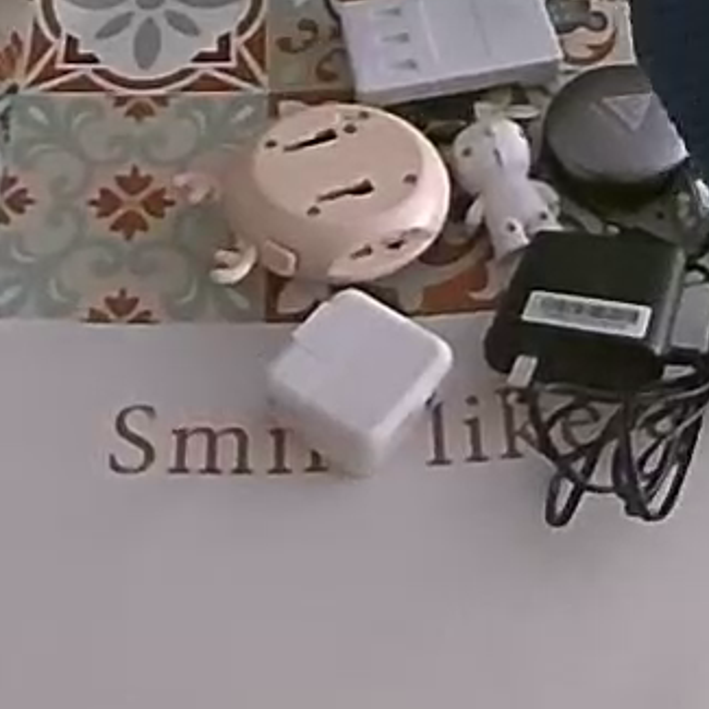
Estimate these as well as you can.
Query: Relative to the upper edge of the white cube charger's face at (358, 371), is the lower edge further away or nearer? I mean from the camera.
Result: Nearer
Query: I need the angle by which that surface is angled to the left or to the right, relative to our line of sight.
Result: 1° right
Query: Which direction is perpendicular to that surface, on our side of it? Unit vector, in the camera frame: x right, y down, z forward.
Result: [0.02, -0.45, -0.89]
